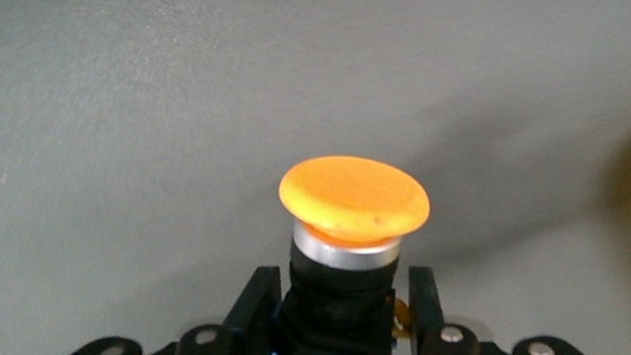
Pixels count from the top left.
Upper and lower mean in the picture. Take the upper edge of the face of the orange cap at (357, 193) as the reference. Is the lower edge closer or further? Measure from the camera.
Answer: closer
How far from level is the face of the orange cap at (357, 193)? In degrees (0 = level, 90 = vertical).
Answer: 78°
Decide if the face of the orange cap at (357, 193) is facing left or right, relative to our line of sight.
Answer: right
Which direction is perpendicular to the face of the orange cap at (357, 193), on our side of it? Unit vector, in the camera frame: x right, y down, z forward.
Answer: [0.11, -0.84, -0.53]
